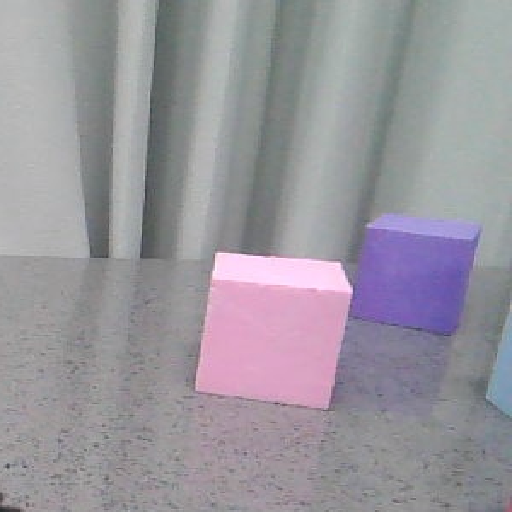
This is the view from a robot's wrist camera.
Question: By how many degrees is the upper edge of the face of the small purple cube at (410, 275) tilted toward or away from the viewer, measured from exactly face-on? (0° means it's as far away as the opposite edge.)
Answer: 12° toward.

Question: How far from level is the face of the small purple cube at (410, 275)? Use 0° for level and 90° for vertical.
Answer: 90°.

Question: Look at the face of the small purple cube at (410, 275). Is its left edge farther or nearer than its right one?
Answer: Farther.

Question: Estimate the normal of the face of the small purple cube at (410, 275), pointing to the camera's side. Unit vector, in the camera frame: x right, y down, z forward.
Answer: [-0.30, 0.18, -0.94]

